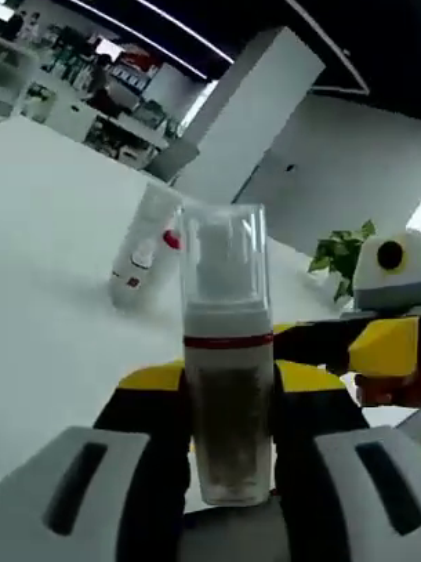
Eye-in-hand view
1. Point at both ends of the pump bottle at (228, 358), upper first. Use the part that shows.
(223, 205) and (235, 506)
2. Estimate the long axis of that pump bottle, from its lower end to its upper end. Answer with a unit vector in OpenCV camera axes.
(-0.03, -1.00, -0.05)
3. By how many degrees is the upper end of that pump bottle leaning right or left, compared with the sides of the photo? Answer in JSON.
{"direction": "left", "degrees": 2}
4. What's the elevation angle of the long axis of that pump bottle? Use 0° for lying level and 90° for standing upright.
49 deg
